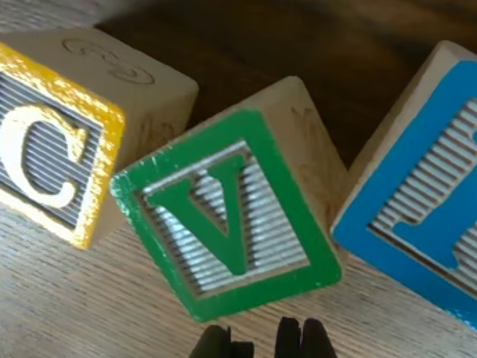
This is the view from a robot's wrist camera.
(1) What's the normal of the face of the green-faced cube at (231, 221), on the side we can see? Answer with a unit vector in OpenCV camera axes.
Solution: (-0.28, 0.32, -0.91)
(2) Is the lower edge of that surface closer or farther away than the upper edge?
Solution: farther away
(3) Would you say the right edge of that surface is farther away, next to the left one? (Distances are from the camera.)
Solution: no
